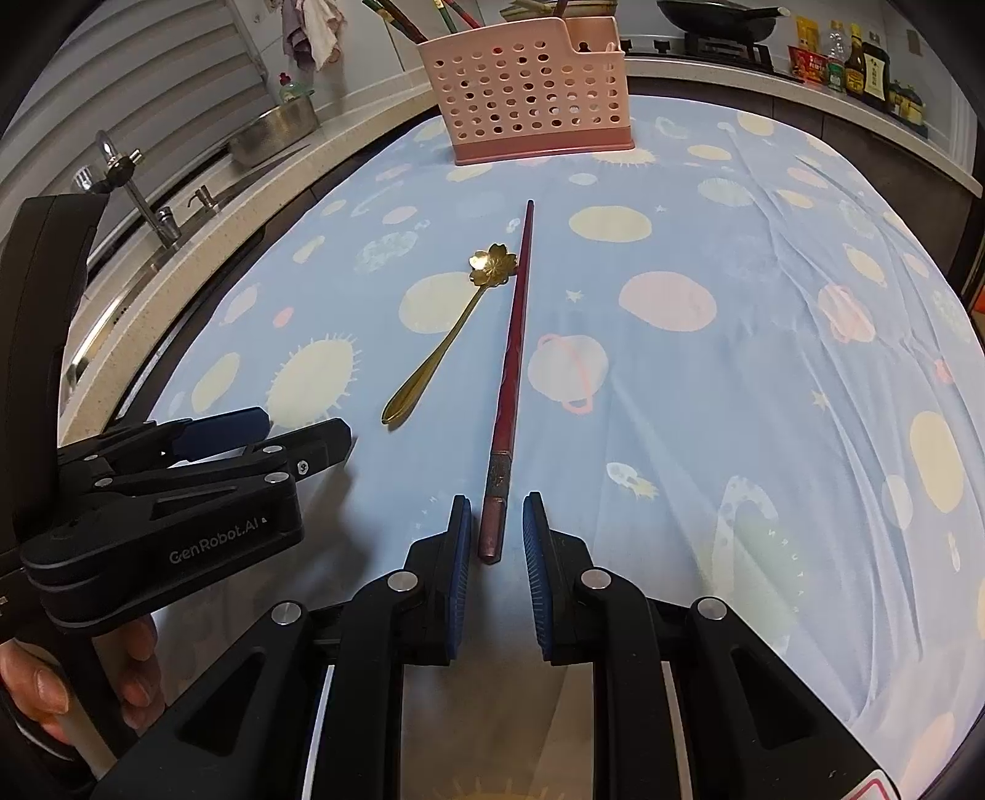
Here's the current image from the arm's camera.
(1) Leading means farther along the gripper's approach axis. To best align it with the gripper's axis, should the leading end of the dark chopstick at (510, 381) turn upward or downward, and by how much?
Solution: turn it 43° down
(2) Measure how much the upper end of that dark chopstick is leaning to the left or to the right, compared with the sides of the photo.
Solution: 7° right
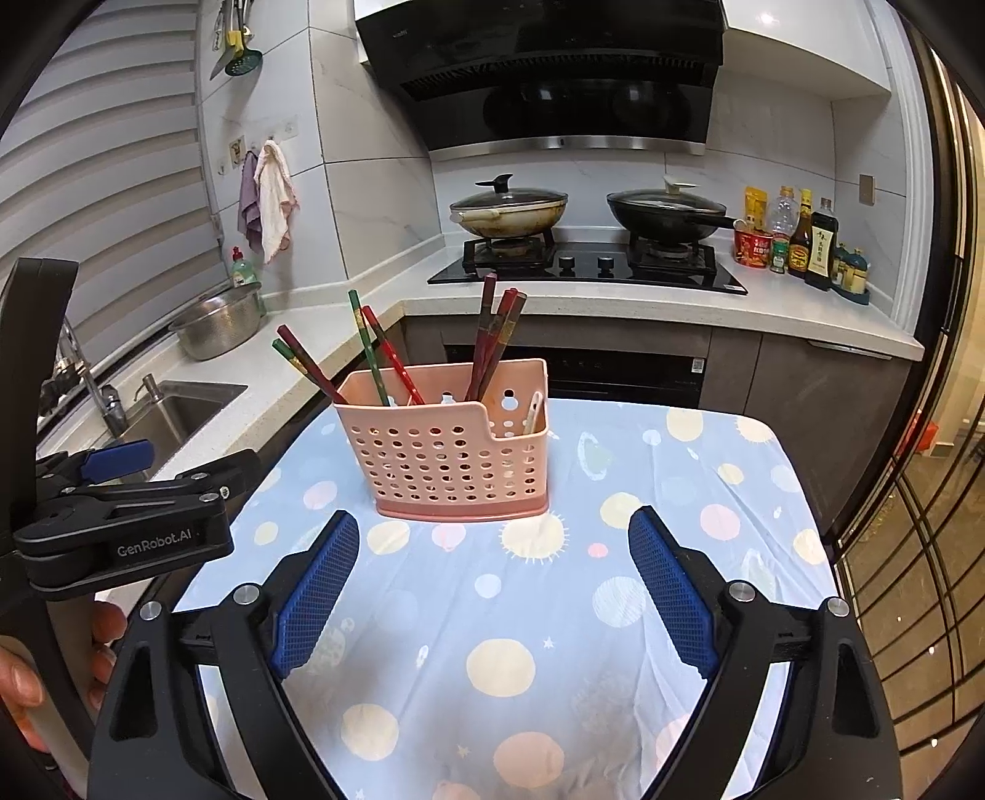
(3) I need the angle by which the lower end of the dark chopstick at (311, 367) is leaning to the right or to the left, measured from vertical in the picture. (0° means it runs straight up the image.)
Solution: 38° right
